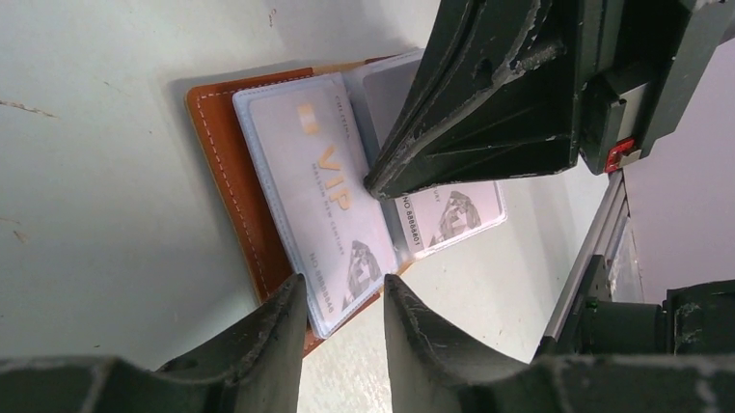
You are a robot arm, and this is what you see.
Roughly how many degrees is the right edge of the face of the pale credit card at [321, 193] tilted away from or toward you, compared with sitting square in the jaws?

45 degrees away

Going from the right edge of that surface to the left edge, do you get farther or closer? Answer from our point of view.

Closer

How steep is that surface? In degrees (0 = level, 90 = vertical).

1 degree

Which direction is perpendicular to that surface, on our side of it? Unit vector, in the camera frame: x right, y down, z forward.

(0.74, -0.09, -0.67)

